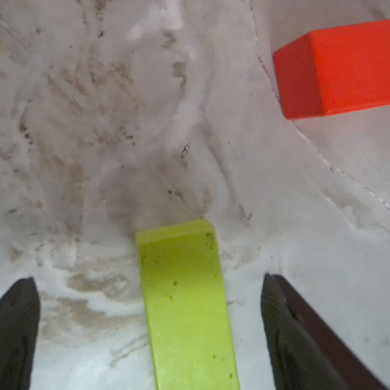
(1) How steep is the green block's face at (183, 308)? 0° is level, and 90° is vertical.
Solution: 1°
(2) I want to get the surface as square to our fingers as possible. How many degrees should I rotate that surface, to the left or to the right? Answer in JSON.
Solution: {"turn": "left", "degrees": 7}
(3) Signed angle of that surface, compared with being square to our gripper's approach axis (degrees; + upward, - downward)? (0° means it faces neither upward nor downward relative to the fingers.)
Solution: 31
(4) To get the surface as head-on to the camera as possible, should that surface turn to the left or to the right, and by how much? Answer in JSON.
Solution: {"turn": "left", "degrees": 12}
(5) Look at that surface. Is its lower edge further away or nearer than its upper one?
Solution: further away
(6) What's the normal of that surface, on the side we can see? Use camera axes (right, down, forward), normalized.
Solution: x=0.23, y=0.16, z=-0.96
